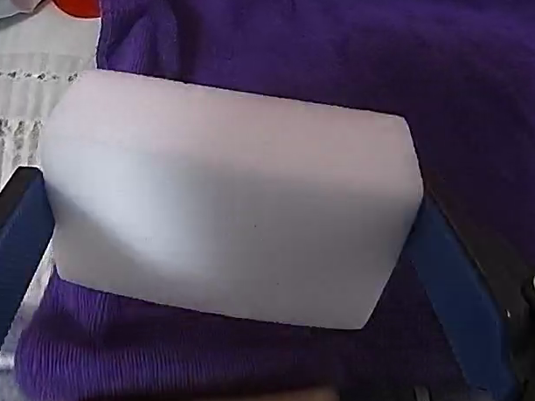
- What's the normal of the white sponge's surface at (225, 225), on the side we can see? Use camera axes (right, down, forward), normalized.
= (-0.06, 0.55, -0.84)
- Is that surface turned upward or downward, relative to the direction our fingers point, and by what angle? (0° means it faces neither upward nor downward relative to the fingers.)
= 0°
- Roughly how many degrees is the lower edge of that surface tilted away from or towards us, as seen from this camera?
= 36° away
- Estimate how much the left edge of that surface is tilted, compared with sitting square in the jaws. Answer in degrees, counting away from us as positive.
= 8
